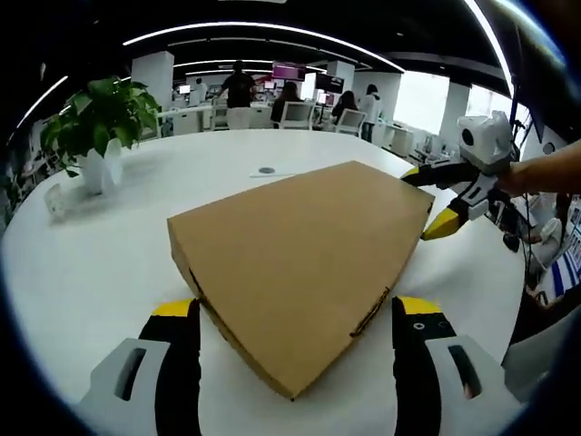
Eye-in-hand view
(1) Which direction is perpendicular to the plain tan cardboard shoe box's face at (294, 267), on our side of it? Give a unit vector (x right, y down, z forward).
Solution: x=0.08, y=-0.81, z=-0.59
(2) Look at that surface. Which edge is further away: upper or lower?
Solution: upper
